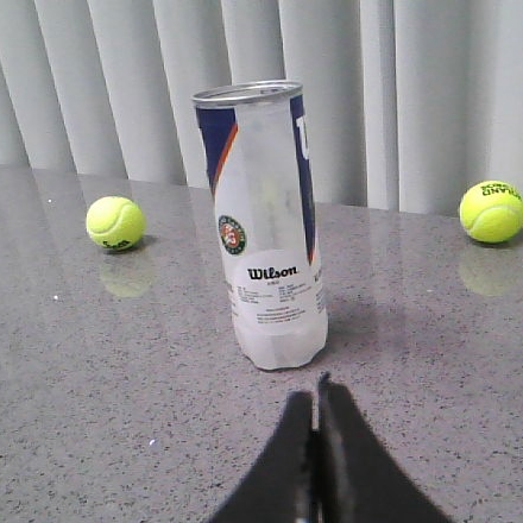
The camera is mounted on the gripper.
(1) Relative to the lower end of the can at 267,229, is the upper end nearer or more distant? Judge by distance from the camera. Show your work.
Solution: Ends: upper 247,83; lower 285,368
Axis, lower to upper (right, down, forward): [-0.12, -0.88, -0.46]
Result: Nearer.
